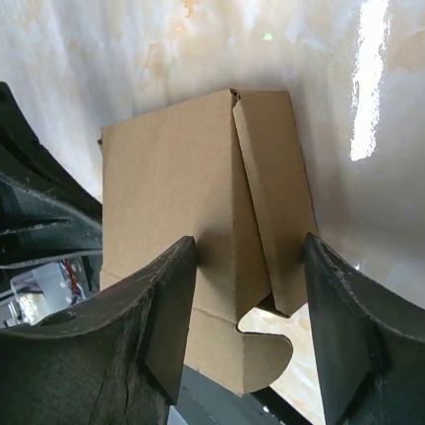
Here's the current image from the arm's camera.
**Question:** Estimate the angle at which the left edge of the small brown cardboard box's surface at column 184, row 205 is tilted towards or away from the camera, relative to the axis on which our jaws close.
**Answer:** Away from the camera by 47 degrees

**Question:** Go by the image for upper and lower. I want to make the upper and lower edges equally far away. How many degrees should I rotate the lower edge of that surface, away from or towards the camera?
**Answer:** Turn it towards the camera by 4 degrees

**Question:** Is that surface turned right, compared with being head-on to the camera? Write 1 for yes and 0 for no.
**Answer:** 0

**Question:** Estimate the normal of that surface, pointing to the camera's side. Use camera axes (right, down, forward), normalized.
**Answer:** (-0.81, 0.05, -0.59)

